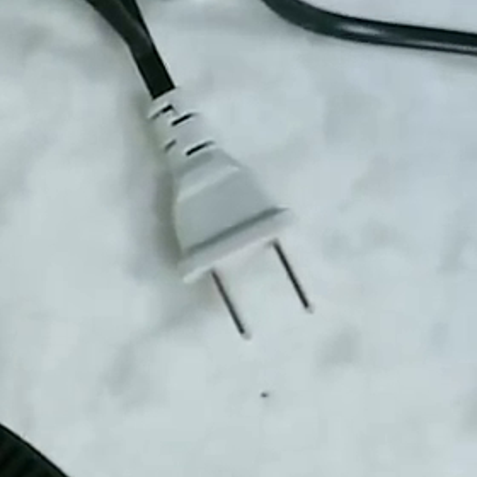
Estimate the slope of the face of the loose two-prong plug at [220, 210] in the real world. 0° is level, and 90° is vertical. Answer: 14 degrees
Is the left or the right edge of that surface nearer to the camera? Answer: The left edge
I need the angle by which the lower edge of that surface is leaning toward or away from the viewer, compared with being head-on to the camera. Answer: 6 degrees toward the viewer
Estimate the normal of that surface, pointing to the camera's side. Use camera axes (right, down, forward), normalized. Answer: (0.20, -0.06, -0.98)
